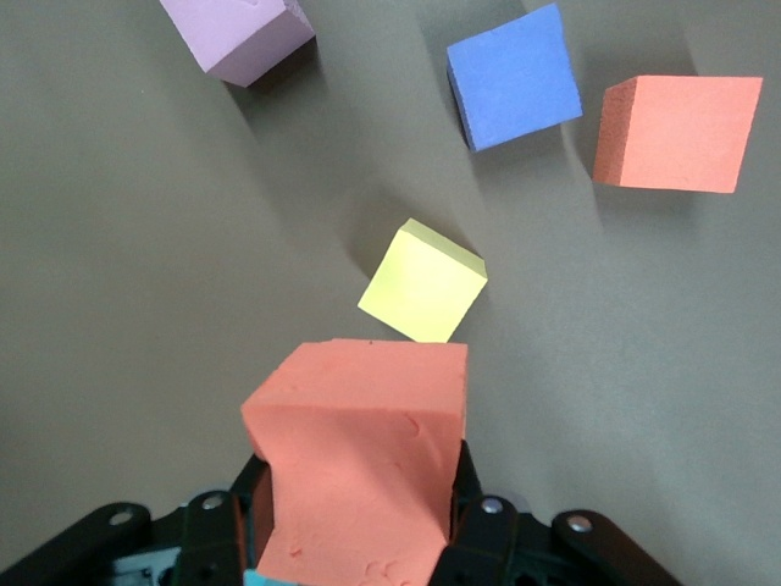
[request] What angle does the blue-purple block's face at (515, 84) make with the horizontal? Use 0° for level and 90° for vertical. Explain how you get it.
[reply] Normal (right, down, forward): (-0.14, 0.27, -0.95)
Up: (-0.14, 0.27, -0.95)
Result: 0°
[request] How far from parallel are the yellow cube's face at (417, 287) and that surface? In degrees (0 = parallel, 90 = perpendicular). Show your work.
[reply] Normal (right, down, forward): (-0.15, 0.28, -0.95)
Other normal: (-0.14, 0.27, -0.95)
Result: 1°
